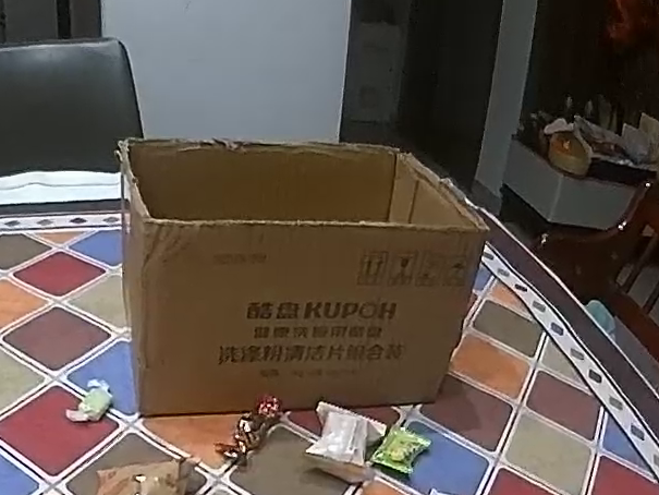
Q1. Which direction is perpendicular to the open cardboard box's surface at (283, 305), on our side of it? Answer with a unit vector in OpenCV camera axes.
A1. (0.30, 0.48, -0.82)

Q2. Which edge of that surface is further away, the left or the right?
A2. Right

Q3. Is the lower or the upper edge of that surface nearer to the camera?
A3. Upper

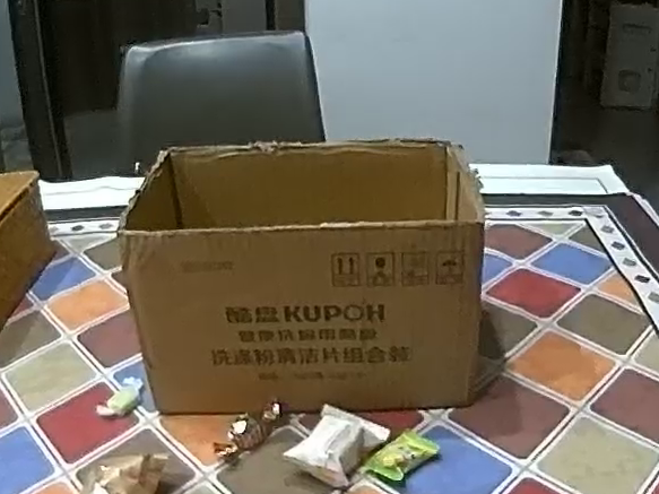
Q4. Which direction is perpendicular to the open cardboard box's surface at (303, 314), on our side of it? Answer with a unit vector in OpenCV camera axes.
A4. (-0.04, 0.49, -0.87)

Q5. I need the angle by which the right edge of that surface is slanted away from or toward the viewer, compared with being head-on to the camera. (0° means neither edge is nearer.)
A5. 4 deg toward

